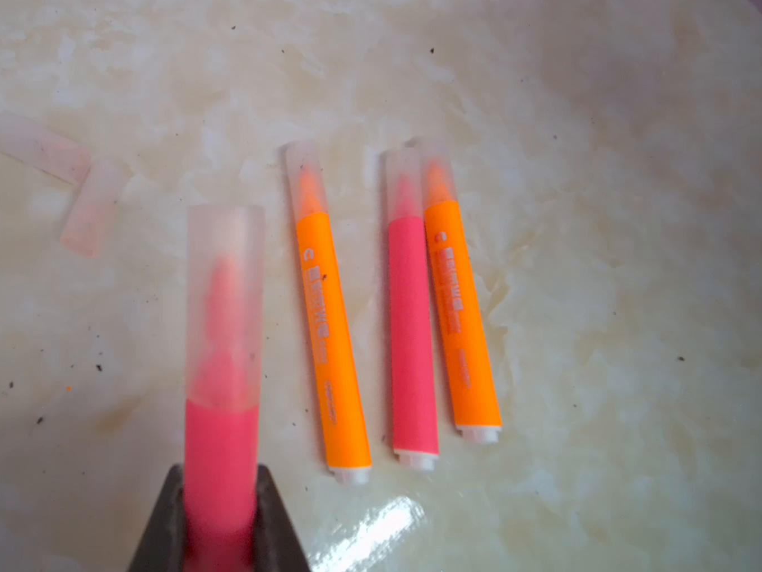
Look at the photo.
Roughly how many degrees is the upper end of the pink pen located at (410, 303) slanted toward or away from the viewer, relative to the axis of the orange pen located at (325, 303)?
6° away from the viewer.

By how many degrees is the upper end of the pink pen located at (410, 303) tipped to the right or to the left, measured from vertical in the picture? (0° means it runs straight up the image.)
3° to the left.

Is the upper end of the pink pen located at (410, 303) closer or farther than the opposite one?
Farther.

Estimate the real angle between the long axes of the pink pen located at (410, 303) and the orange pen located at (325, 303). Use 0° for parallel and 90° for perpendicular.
11°.

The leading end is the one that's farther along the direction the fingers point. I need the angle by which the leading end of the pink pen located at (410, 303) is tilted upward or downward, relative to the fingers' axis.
42° upward.

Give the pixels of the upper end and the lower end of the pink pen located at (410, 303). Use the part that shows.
(402, 147) and (417, 470)

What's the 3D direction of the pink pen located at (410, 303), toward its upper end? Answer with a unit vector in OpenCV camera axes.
(-0.01, -0.93, 0.36)

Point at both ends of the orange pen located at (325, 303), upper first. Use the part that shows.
(301, 140) and (351, 483)

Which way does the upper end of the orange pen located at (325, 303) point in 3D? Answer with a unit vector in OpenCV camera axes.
(-0.18, -0.95, 0.27)

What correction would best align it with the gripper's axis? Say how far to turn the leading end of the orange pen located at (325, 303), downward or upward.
Turn it 43° downward.

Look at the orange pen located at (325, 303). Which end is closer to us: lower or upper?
The lower end.

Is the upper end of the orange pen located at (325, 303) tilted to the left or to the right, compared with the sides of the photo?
To the left.

